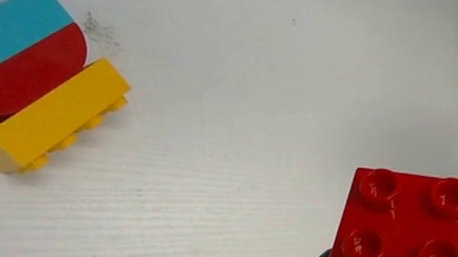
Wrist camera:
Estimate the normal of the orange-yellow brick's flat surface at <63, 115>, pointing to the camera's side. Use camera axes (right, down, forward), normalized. x=0.53, y=-0.15, z=-0.83
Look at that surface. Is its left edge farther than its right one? no
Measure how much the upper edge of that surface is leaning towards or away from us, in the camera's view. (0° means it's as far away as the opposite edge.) 10 deg away
